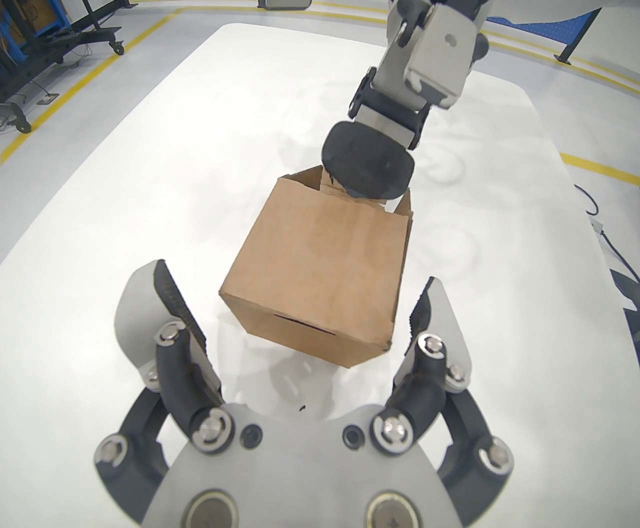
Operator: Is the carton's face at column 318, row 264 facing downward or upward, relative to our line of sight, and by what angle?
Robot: 27 degrees up
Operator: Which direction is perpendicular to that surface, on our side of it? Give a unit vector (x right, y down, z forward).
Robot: (0.12, -0.45, -0.89)
